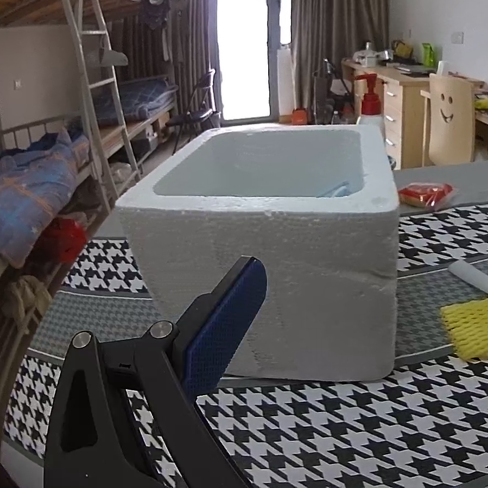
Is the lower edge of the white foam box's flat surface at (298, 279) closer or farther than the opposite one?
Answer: farther
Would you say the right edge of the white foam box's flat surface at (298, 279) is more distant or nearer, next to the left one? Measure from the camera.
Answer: nearer
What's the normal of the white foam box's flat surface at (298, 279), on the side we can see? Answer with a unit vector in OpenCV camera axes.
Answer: [-0.27, 0.57, -0.78]
